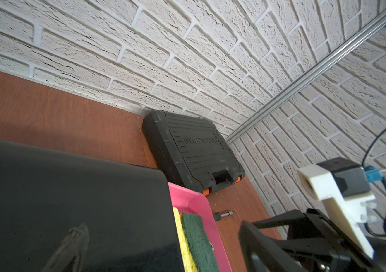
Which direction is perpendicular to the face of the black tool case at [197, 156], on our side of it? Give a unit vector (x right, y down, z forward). x=0.65, y=-0.60, z=-0.47
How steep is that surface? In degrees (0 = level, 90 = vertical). 2°
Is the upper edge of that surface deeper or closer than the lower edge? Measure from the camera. deeper
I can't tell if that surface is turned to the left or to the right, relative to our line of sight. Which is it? right
